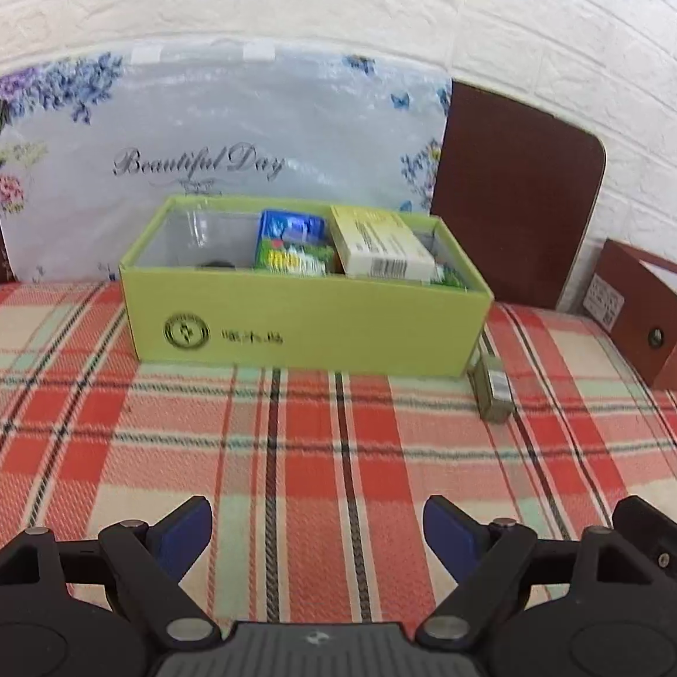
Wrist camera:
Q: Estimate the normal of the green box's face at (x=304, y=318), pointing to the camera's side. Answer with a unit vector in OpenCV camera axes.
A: [0.07, 0.62, -0.78]
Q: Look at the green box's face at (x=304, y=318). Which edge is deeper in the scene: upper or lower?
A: lower
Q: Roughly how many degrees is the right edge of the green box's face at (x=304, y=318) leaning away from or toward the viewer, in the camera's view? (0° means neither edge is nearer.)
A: away by 1°
